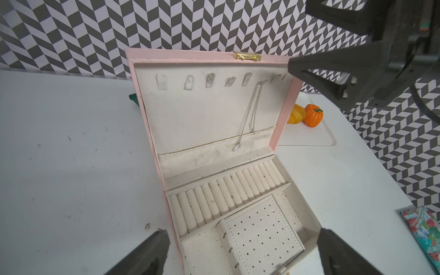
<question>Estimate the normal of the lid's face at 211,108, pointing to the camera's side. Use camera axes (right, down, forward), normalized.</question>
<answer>(0.38, 0.66, -0.65)</answer>
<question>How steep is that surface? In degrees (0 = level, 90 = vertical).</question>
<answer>79°</answer>
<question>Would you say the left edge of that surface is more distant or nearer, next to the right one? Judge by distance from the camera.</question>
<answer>nearer</answer>
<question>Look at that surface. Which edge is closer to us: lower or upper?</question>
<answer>upper</answer>
